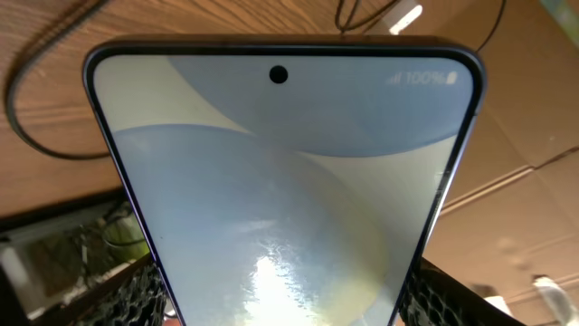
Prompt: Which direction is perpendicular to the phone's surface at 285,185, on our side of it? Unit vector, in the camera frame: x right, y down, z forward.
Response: x=-0.01, y=0.53, z=-0.85

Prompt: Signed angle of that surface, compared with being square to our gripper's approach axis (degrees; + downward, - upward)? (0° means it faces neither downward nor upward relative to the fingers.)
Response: 6

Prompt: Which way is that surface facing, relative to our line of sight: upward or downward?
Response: Downward.

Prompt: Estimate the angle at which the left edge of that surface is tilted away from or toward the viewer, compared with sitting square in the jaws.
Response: 0 degrees.

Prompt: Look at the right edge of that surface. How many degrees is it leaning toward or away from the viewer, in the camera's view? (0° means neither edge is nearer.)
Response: 2 degrees toward the viewer.

